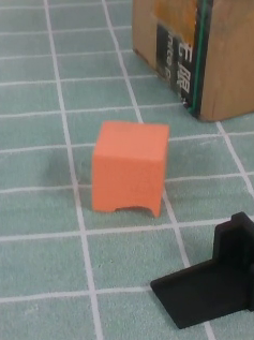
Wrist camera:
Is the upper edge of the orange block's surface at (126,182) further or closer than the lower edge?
closer

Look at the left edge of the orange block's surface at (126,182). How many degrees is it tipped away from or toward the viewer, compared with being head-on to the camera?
6 deg away from the viewer

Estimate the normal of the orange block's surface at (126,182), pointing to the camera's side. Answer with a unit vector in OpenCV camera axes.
[-0.08, 0.57, -0.82]

